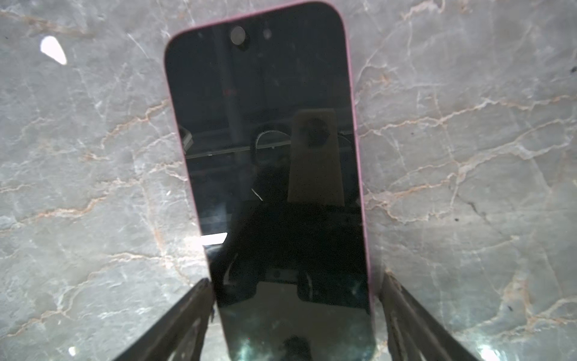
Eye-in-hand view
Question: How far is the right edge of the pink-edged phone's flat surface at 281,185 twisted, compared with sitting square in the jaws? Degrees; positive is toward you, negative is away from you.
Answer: 4

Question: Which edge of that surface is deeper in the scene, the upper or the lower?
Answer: the lower edge

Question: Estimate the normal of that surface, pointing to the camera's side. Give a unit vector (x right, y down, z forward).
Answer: (-0.10, 0.15, -0.98)

